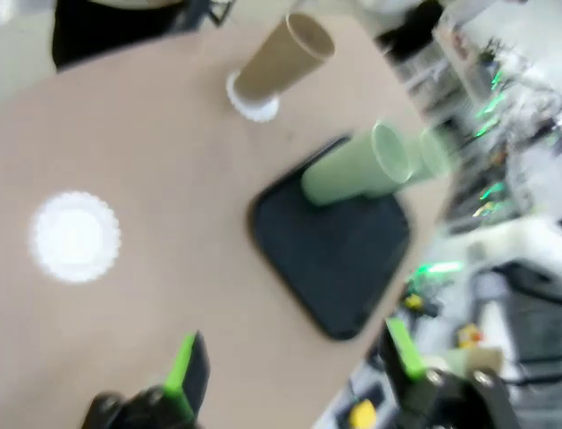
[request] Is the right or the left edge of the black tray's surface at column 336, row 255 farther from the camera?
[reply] right
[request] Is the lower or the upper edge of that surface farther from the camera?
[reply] upper
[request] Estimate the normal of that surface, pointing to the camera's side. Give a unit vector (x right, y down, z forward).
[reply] [0.57, -0.28, -0.77]
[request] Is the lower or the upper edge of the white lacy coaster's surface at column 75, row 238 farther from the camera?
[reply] upper
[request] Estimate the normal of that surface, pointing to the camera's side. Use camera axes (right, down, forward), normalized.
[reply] [0.57, -0.27, -0.78]
